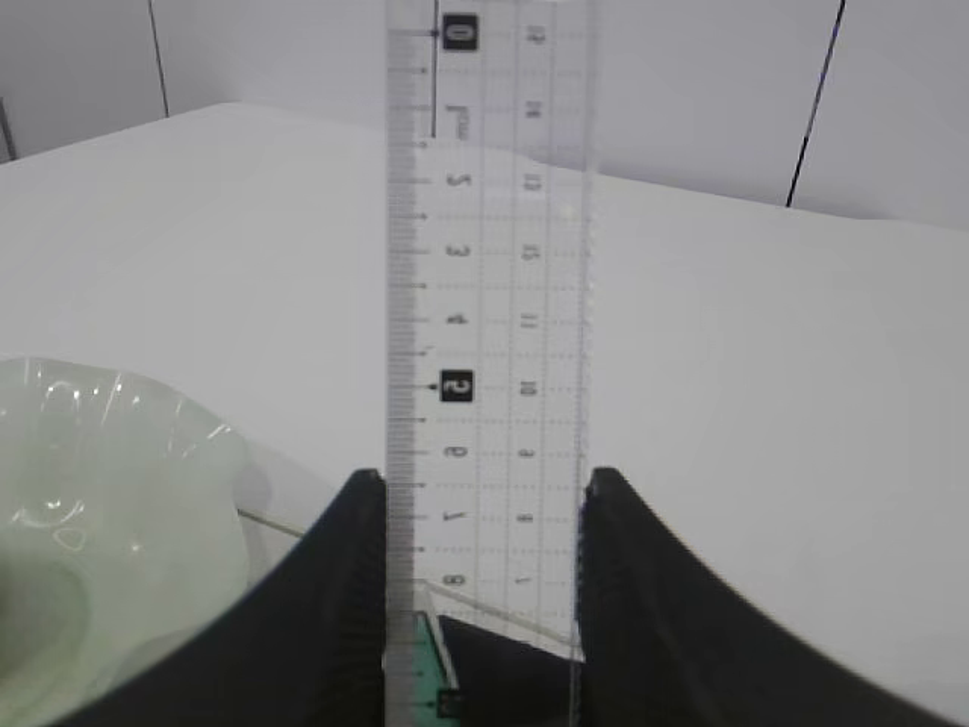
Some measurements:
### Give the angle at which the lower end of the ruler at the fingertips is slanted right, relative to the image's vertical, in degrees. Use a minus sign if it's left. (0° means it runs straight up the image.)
0

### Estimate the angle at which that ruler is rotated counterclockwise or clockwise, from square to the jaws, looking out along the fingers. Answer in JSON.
{"direction": "none", "degrees": 0}

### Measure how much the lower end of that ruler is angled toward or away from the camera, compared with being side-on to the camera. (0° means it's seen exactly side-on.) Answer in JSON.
{"direction": "away", "degrees": 6}

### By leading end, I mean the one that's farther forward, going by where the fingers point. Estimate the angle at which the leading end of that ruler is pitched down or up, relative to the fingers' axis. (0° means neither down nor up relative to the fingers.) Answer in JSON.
{"direction": "up", "degrees": 69}

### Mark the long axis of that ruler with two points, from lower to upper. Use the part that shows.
(487, 725) and (482, 0)

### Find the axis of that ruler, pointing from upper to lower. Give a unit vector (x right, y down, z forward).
x=0.01, y=1.00, z=0.10

